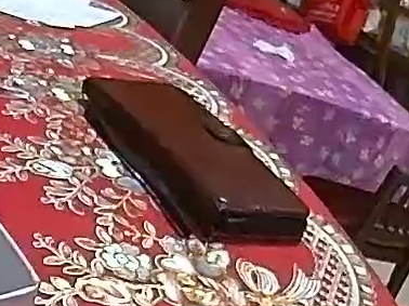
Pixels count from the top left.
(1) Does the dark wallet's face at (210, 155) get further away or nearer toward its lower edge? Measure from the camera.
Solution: Nearer.
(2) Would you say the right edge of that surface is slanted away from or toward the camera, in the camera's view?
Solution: Away from the camera.
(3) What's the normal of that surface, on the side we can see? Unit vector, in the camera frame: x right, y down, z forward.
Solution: (0.32, -0.87, -0.38)
